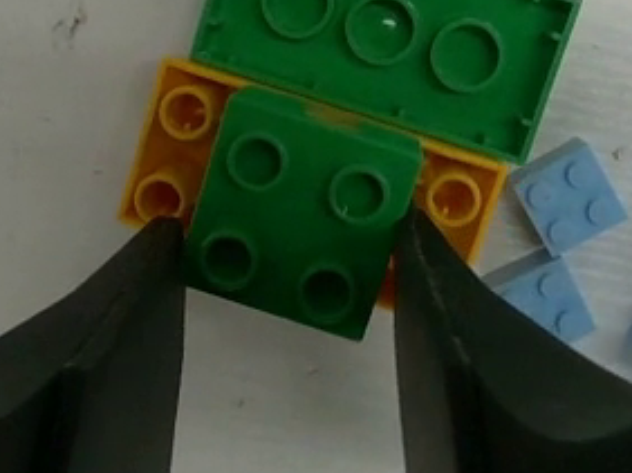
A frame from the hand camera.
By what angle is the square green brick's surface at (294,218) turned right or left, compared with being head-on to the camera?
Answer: 4° left
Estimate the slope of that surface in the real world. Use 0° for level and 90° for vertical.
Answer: 2°
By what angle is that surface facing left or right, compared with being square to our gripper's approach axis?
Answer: 2° left
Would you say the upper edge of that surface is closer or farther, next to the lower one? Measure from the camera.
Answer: closer
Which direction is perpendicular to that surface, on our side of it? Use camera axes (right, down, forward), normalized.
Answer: (-0.04, 0.24, -0.97)
